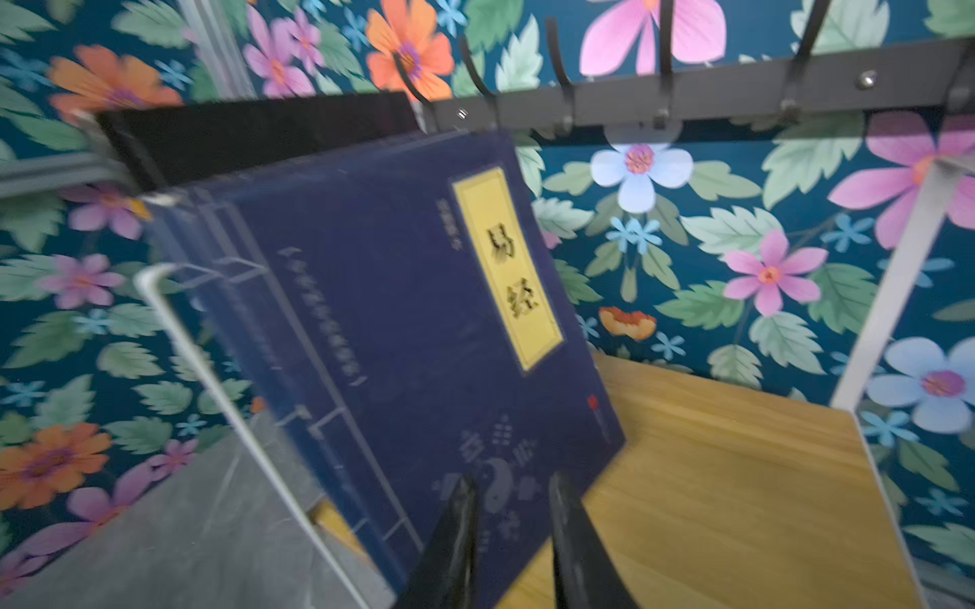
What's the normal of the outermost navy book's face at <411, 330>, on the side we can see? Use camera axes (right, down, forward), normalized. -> x=0.58, y=0.05, z=-0.81
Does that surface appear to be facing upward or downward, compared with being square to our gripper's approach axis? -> Upward.
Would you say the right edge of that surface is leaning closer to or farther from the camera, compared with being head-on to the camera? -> Farther from the camera.
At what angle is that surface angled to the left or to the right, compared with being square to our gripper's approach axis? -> 41° to the right.
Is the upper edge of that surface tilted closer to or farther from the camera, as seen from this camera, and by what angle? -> 7° closer to the camera.
